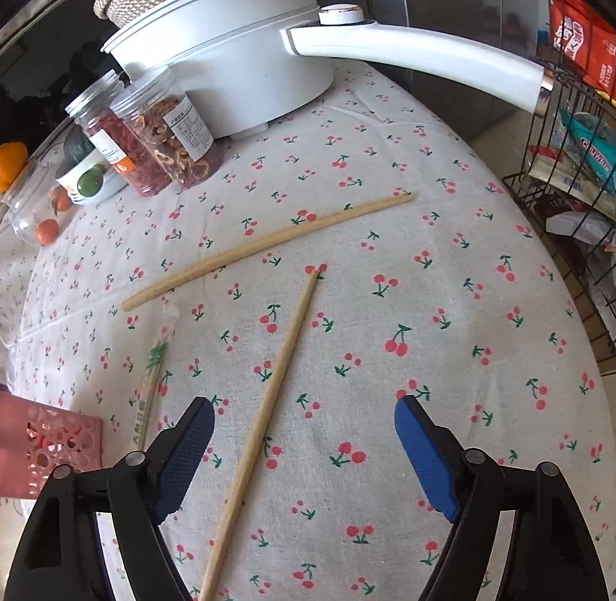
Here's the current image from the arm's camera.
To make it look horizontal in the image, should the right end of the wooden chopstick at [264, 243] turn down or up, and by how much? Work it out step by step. Ends: right [413, 197]; left [121, 307]
Result: Turn it 21° down
